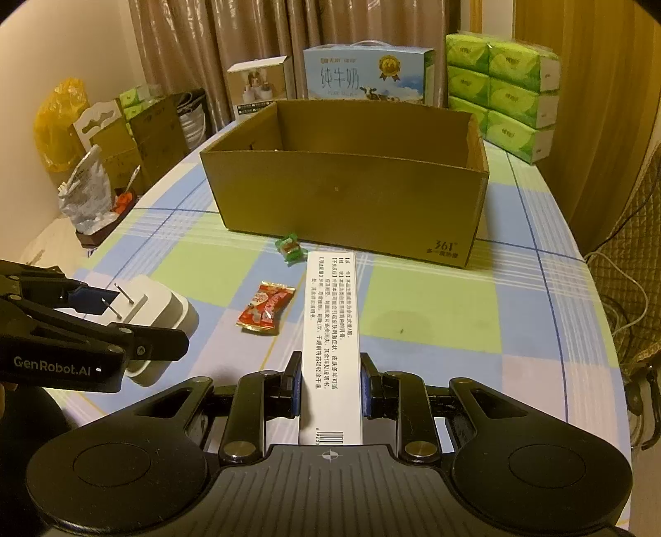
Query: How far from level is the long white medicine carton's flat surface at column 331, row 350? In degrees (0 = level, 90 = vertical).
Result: 8 degrees
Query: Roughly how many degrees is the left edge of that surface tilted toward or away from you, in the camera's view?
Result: 0 degrees
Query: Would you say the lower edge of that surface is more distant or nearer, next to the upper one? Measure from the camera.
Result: nearer
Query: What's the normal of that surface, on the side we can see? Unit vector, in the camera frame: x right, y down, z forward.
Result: x=0.00, y=-0.61, z=-0.79
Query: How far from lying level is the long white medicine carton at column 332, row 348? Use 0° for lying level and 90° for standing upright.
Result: 7 degrees
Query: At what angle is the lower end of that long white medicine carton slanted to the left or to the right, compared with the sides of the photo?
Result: right by 1 degree
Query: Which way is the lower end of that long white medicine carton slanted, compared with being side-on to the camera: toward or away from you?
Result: toward
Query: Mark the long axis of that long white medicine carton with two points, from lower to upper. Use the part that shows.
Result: column 333, row 445 and column 330, row 251
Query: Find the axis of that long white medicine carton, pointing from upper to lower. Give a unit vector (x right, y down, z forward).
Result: x=0.01, y=0.79, z=-0.62
